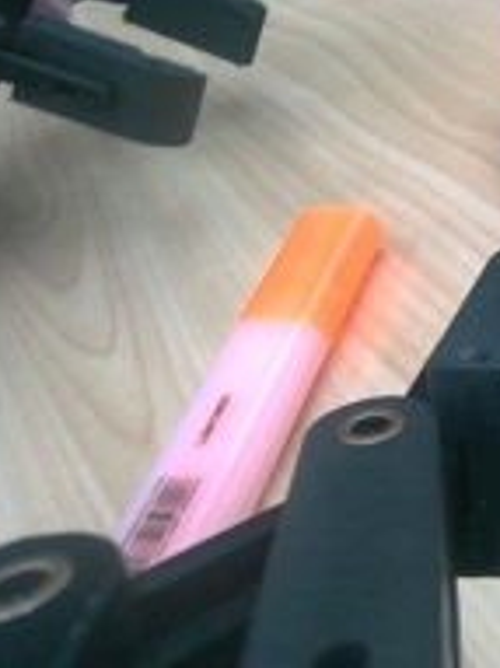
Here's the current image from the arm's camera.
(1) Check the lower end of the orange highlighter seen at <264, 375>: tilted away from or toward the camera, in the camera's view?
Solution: toward
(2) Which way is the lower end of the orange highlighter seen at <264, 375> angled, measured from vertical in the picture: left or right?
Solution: left
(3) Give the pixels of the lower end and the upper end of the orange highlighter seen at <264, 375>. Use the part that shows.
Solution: <157, 576> and <355, 204>
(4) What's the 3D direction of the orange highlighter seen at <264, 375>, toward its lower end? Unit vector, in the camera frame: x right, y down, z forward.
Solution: x=-0.40, y=0.82, z=-0.41
